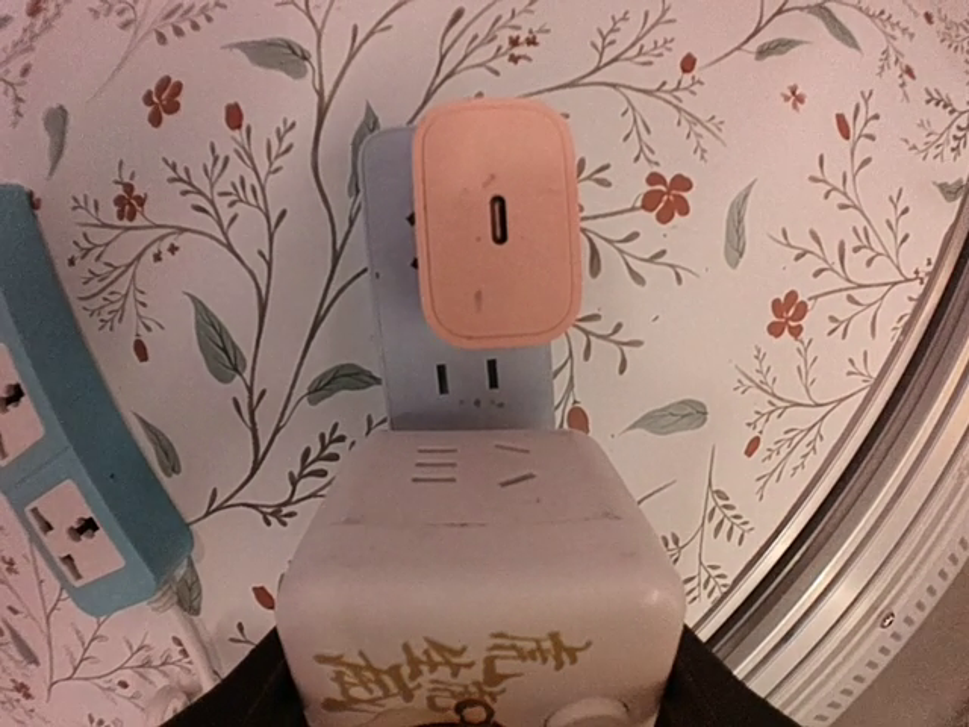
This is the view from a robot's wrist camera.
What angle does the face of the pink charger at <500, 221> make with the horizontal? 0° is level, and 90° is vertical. 1°
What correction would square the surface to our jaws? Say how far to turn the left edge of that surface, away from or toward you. turn it away from me by 5°
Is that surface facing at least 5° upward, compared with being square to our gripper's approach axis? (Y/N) Y
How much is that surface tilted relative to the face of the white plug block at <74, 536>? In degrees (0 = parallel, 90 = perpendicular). 1°
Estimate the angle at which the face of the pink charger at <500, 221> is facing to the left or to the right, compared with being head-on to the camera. right by 7°
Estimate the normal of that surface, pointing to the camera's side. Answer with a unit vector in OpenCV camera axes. x=0.10, y=0.19, z=-0.98
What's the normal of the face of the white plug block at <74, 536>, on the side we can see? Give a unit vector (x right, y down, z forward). x=0.08, y=0.19, z=-0.98
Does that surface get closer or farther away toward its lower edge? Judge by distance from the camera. farther away
